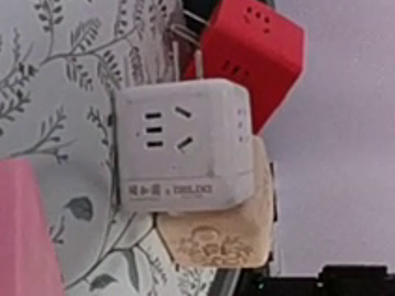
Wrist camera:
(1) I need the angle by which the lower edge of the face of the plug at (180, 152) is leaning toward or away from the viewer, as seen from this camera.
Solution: 0°.
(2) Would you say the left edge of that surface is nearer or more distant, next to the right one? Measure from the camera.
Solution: More distant.
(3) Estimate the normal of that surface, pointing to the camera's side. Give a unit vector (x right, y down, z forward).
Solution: x=-0.24, y=0.00, z=-0.97
